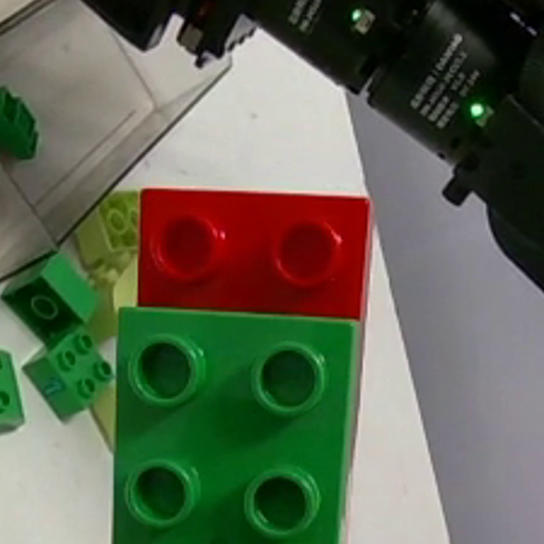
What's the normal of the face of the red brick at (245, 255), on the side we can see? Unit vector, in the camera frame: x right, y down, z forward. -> (-0.07, -0.12, -0.99)
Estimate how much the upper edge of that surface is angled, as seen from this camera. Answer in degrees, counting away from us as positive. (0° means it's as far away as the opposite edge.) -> 8
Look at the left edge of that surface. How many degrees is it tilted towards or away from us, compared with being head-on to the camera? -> away from us by 6°
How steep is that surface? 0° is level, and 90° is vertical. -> 60°
